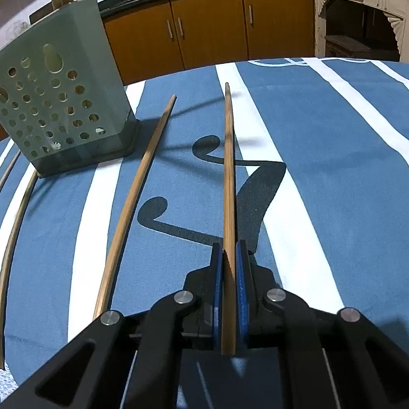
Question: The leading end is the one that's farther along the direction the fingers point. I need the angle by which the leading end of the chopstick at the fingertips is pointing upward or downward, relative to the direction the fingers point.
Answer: Up by 34 degrees

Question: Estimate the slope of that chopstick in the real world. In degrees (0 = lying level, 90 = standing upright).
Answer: 2 degrees

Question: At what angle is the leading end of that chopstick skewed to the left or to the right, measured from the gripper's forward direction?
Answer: 0 degrees

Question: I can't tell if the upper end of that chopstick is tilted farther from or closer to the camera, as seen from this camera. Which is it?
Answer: Farther

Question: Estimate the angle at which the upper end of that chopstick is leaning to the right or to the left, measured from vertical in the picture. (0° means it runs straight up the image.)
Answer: 0 degrees

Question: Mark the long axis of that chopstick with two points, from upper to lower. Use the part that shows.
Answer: (229, 82) and (230, 355)

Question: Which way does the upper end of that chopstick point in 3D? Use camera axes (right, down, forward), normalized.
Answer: [0.06, -0.79, 0.61]

